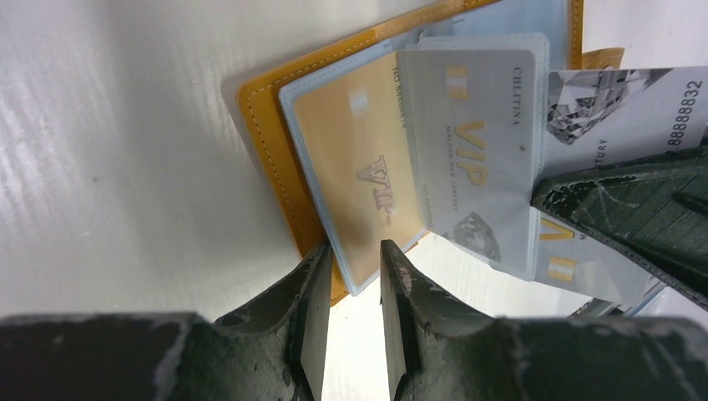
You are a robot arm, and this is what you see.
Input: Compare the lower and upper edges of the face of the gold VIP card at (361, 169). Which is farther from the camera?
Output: Lower
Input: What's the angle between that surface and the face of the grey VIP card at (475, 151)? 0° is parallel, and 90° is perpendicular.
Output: 83 degrees
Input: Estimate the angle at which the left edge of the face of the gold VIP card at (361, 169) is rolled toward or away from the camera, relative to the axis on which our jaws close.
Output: 34 degrees toward
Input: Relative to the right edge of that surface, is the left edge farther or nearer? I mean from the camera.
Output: Nearer
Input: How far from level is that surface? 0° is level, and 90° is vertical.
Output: 1 degree
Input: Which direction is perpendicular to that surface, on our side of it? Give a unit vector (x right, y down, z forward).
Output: (0.55, 0.30, -0.78)
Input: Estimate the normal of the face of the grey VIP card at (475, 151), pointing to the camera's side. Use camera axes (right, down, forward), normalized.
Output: (-0.73, 0.49, -0.48)
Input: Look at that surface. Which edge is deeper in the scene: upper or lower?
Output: Lower
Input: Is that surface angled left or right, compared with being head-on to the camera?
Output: Left
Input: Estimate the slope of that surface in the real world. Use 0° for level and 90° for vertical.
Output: 83 degrees
